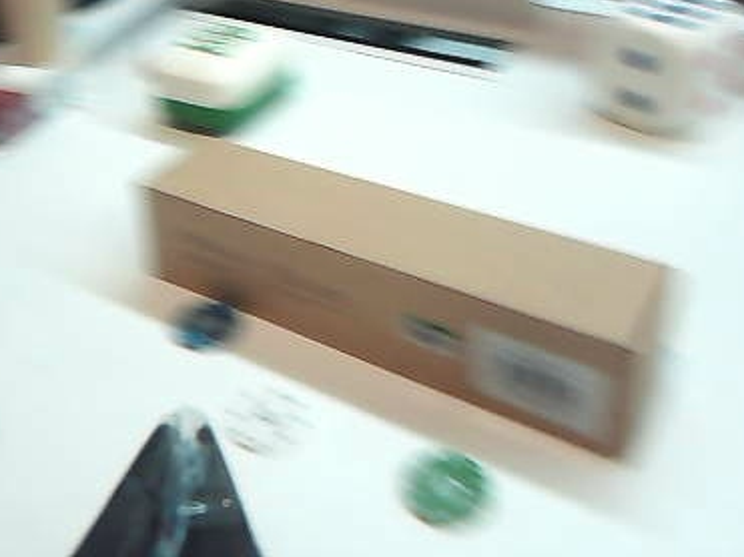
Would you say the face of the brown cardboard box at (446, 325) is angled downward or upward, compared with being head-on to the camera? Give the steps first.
Normal (right, down, forward): (-0.49, 0.54, -0.69)
Result: Downward
